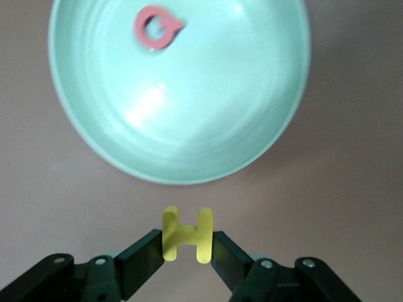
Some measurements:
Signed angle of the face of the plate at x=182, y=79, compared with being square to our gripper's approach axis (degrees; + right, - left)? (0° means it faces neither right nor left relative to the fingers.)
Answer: -2
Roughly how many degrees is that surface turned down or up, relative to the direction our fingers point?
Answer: 10° down
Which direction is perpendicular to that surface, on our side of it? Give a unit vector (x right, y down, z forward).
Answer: x=-0.05, y=0.25, z=-0.97
